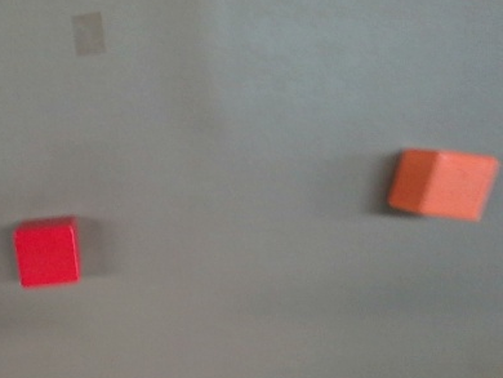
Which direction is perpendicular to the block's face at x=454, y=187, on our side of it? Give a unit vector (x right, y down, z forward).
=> x=0.27, y=0.15, z=-0.95
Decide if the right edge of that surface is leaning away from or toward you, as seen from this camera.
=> away
